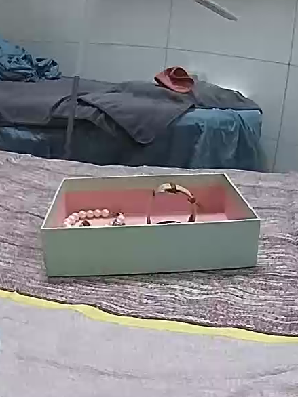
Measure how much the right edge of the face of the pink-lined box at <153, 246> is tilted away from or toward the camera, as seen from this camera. 4 degrees away
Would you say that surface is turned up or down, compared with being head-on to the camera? down
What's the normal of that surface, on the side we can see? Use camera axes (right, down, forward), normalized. [0.06, 0.34, -0.94]
